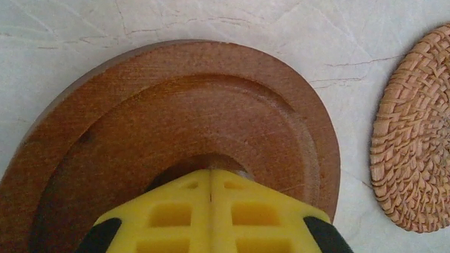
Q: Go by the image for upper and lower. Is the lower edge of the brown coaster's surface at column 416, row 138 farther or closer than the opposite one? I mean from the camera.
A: Farther.
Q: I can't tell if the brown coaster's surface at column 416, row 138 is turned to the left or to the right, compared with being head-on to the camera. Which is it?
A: To the right.
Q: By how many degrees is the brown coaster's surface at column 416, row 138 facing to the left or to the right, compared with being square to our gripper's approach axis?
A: To the right by 24 degrees.
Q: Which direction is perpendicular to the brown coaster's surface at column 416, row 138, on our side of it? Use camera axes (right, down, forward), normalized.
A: x=0.44, y=0.31, z=-0.85
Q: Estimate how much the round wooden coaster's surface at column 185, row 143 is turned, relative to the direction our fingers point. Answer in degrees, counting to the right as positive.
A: 20
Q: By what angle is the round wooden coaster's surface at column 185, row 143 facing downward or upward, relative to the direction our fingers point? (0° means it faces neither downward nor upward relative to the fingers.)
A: Upward by 15 degrees.
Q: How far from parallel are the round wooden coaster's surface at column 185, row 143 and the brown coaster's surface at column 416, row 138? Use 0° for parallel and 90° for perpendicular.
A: 3 degrees.
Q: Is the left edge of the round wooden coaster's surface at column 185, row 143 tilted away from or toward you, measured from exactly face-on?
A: Toward me.
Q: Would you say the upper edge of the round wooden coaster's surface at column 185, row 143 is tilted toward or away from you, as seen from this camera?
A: Toward me.
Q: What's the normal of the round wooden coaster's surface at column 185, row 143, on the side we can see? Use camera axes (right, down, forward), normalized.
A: x=0.38, y=0.33, z=-0.86
